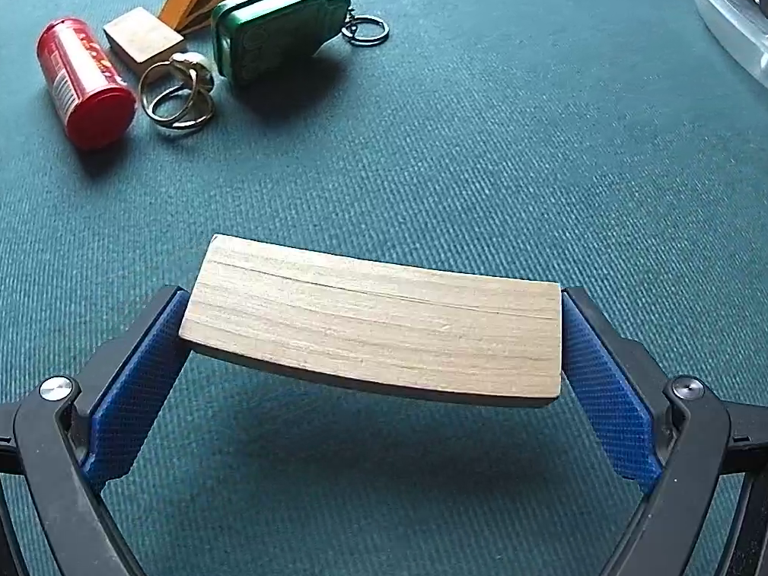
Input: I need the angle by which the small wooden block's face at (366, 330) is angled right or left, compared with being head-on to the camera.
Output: 0 degrees
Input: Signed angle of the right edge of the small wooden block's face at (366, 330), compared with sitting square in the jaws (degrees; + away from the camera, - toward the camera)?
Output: -1
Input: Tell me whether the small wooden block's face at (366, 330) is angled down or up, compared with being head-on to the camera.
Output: Up
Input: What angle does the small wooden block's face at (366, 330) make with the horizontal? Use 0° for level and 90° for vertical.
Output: 2 degrees
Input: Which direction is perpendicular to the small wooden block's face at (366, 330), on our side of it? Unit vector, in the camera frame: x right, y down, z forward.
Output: x=0.02, y=-0.42, z=-0.91
